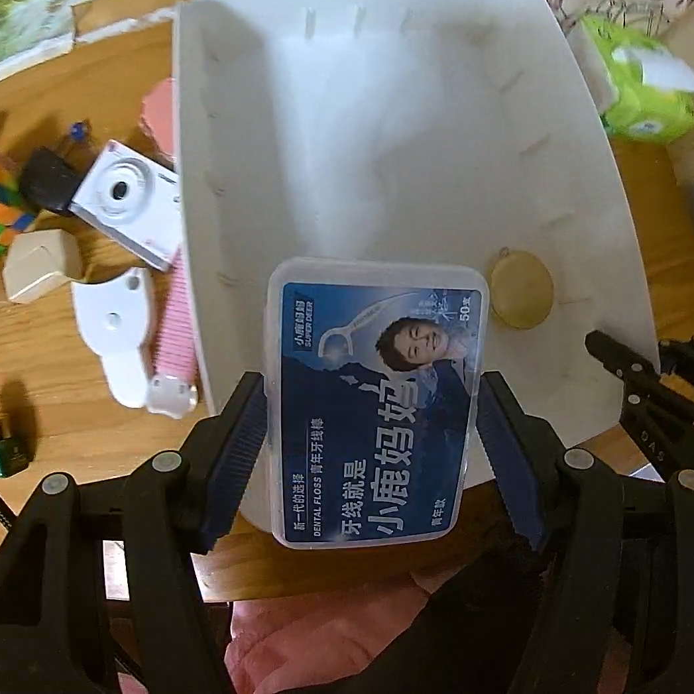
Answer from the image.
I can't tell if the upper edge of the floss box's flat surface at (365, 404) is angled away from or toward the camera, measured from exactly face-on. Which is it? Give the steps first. Normal (right, down, forward): [0.12, 0.20, -0.97]
Result: toward the camera
